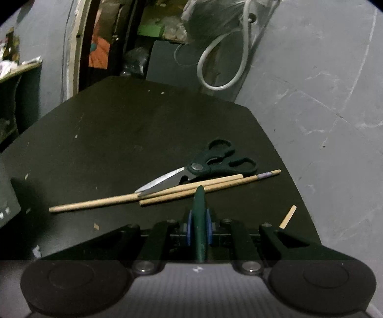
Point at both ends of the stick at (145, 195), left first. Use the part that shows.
(49, 211) and (242, 175)

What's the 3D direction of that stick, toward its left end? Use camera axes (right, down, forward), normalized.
x=-0.88, y=0.11, z=-0.47

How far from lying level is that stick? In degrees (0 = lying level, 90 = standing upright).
2 deg

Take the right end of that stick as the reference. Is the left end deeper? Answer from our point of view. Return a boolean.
false

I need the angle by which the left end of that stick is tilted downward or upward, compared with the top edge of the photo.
10 deg down

